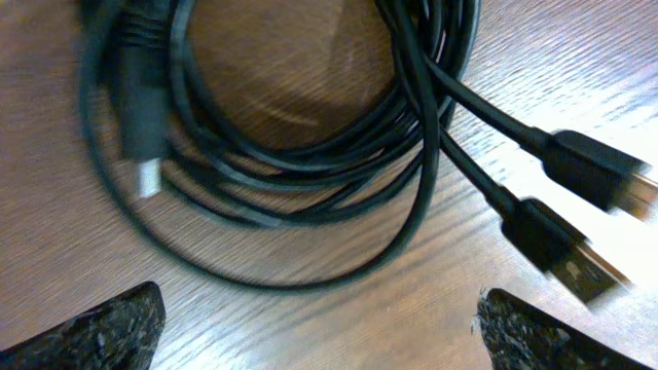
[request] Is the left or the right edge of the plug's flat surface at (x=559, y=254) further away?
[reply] The left edge
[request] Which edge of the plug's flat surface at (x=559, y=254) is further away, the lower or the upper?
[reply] The lower edge
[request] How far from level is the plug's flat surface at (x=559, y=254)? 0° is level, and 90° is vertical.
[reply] 64 deg
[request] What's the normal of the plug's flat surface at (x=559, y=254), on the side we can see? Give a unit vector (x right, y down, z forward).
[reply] x=-0.84, y=0.20, z=-0.51
